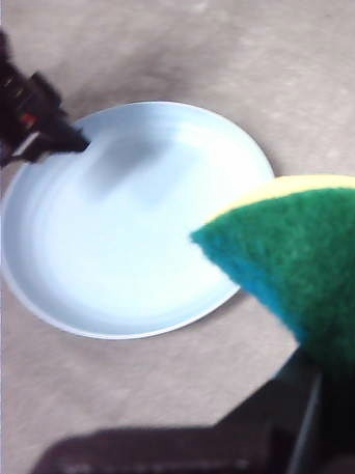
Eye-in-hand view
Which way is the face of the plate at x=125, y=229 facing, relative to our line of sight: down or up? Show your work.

Normal (right, down, forward): x=-0.22, y=-0.43, z=-0.88
Result: Up.

